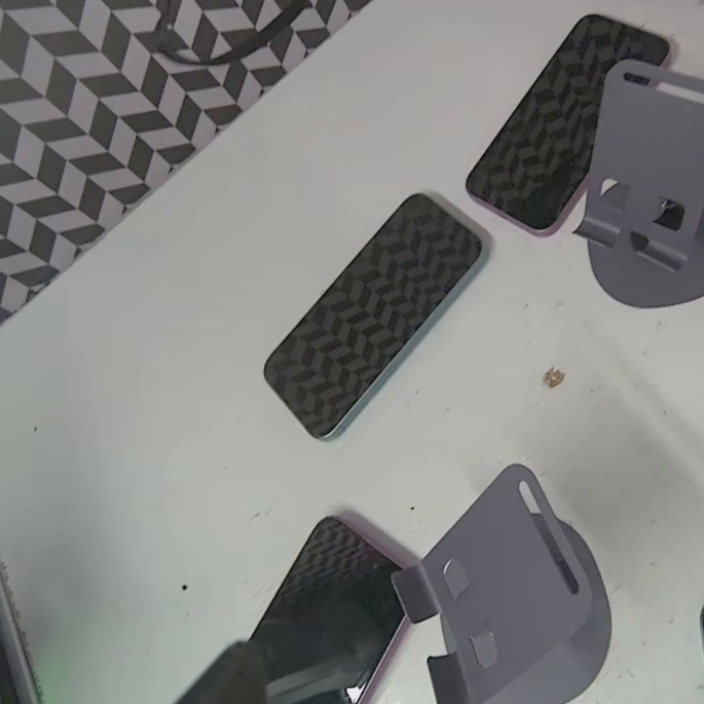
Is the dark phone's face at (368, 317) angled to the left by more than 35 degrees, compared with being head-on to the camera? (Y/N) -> N
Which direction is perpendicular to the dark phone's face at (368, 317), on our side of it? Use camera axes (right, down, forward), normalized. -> x=-0.42, y=-0.38, z=-0.82
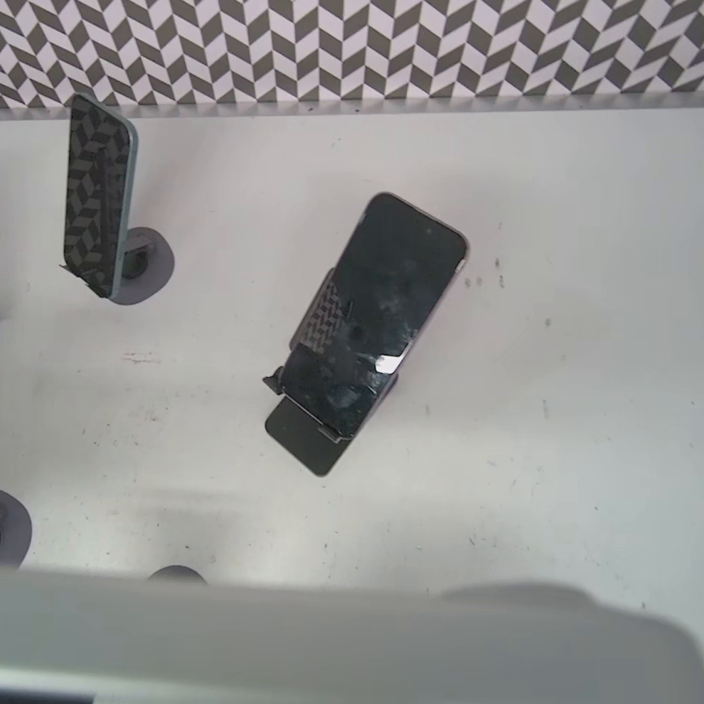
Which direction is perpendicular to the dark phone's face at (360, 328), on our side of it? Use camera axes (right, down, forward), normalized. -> x=-0.30, y=0.11, z=-0.95
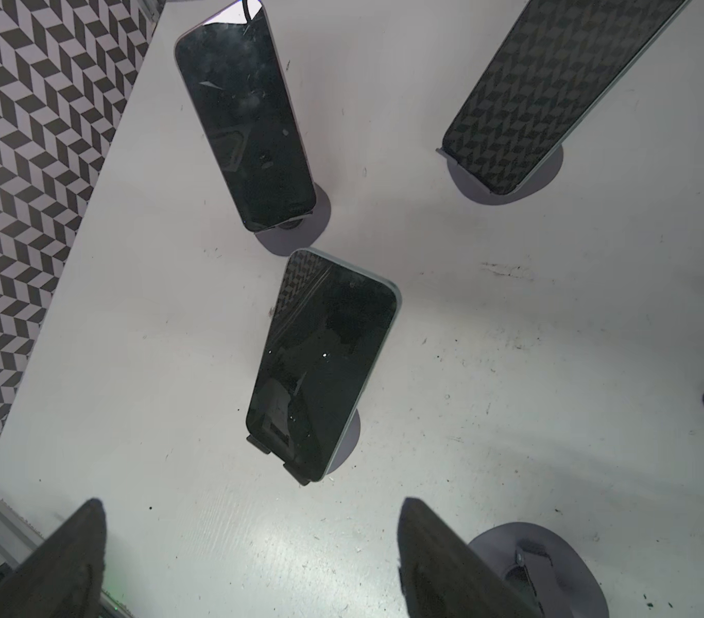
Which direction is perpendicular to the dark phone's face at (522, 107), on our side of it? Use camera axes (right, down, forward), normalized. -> x=-0.58, y=0.48, z=-0.66
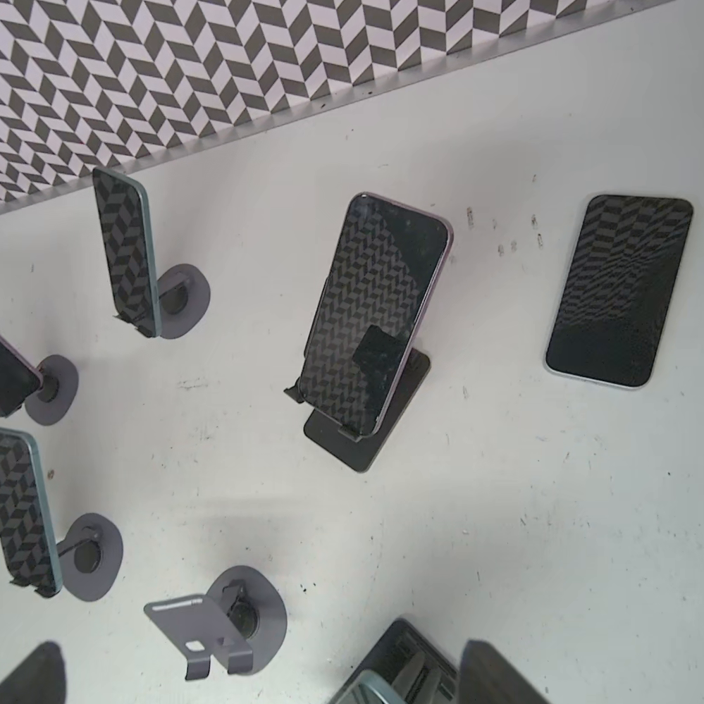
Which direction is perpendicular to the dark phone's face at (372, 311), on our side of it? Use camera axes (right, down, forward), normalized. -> x=-0.45, y=0.18, z=-0.87
